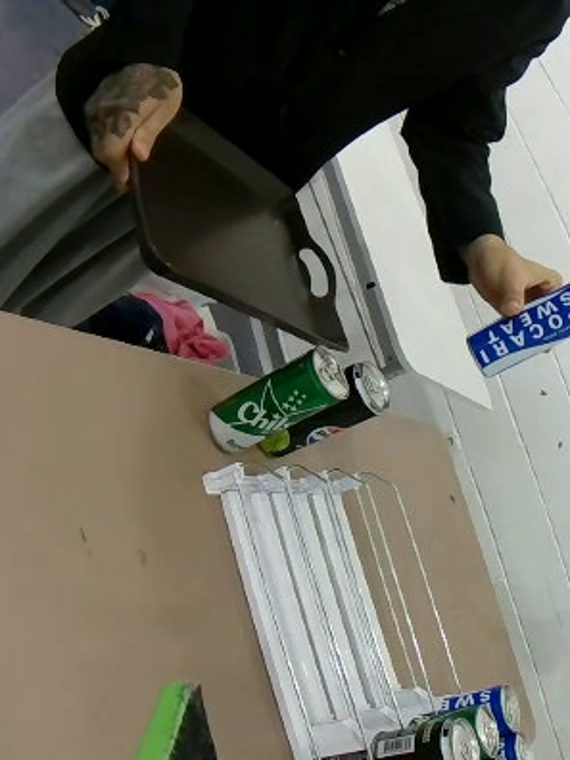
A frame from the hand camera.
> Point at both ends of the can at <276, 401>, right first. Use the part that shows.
<340, 367> and <213, 436>
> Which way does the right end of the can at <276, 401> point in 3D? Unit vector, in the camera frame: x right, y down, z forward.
[0.78, -0.42, -0.46]
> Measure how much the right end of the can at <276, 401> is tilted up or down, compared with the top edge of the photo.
28 degrees up
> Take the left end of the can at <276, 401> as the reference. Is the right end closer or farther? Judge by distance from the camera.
Closer
